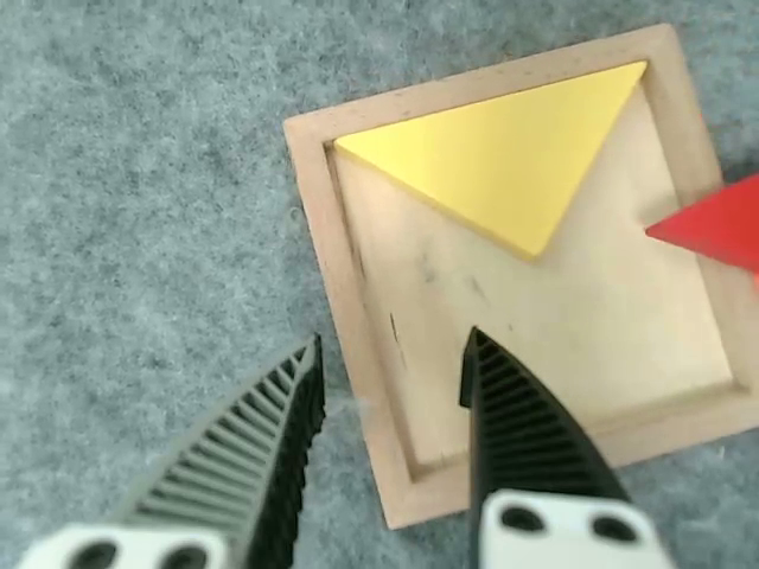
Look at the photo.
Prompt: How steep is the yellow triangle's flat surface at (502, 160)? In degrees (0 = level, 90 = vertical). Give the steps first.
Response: Normal (right, down, forward): (0.01, -0.09, -1.00)
Up: (0.01, -0.08, -1.00)
Result: 1°.

